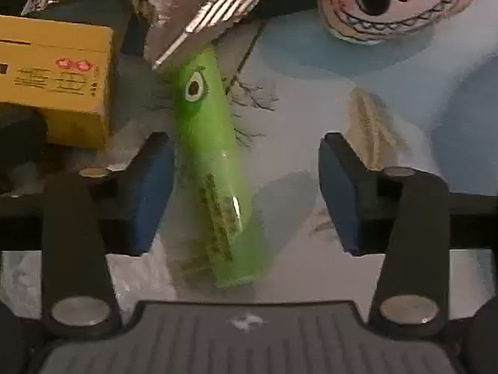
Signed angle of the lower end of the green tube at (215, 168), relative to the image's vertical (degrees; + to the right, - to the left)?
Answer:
13
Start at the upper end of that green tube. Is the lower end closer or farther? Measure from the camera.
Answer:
Closer
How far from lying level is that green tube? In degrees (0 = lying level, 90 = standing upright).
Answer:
6°
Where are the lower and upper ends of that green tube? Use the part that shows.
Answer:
(243, 284) and (188, 51)
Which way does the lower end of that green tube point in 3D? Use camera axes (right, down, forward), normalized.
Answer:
[0.24, 0.96, -0.13]
